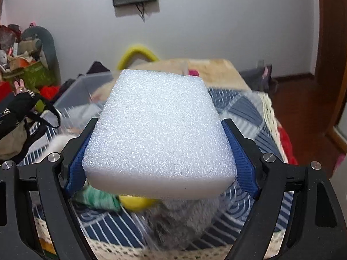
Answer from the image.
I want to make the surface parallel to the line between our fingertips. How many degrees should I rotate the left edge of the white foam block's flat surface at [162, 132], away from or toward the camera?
turn it 4° away from the camera

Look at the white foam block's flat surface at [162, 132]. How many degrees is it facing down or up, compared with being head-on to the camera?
44° up

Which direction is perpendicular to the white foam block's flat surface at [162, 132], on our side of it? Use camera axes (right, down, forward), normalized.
x=0.12, y=-0.70, z=-0.70

